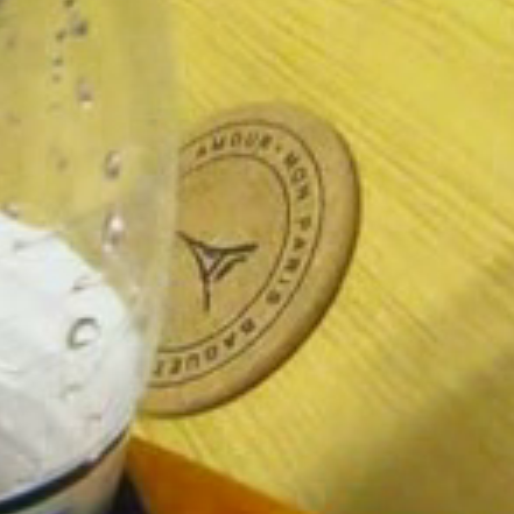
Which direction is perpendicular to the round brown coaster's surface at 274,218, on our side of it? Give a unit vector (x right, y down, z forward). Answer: x=-0.61, y=-0.40, z=-0.68
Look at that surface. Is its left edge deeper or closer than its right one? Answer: deeper
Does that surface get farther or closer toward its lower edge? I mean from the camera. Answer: closer
